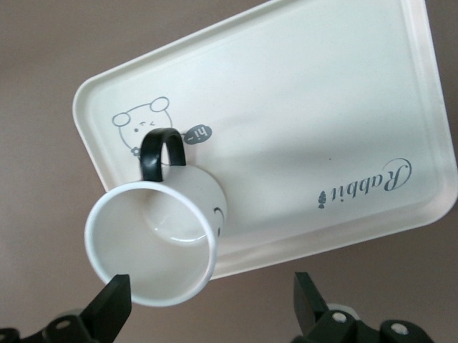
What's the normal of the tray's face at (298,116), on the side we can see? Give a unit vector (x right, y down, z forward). [-0.11, 0.23, -0.97]
